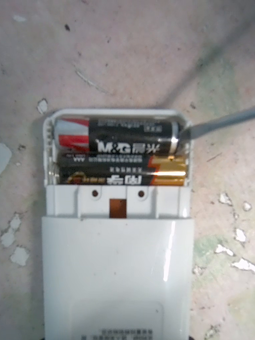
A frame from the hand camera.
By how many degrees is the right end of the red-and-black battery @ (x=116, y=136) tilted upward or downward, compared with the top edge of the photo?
4° down.
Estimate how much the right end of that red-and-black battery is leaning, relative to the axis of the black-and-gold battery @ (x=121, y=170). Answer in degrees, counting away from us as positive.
-1
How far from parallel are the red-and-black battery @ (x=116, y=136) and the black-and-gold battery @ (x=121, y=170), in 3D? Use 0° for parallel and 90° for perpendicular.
2°.
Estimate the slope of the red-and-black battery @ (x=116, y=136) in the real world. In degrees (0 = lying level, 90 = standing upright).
0°.
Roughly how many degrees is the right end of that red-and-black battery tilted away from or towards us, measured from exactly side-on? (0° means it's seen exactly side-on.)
0°.
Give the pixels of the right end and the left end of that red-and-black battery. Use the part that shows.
(x=178, y=141) and (x=54, y=132)
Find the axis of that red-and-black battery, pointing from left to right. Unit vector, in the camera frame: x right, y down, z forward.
x=1.00, y=0.06, z=0.06
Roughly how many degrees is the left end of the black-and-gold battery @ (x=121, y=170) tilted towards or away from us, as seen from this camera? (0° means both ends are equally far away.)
3° towards.
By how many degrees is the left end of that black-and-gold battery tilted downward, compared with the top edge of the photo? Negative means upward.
-2
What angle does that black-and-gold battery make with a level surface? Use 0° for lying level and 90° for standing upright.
1°.
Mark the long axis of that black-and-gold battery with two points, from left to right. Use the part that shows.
(x=55, y=168) and (x=187, y=172)
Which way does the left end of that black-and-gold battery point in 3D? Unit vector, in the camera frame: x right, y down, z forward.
x=-1.00, y=-0.03, z=-0.08
